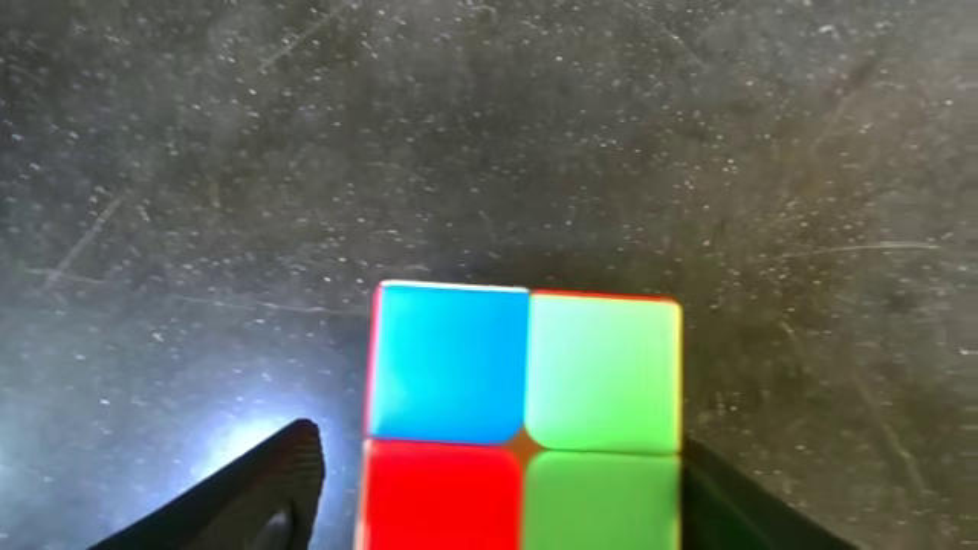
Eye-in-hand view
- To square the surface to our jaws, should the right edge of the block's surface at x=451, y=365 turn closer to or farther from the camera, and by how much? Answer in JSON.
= {"turn": "none", "degrees": 0}
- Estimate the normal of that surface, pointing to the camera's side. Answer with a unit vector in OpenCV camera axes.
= [0.00, -0.18, -0.98]
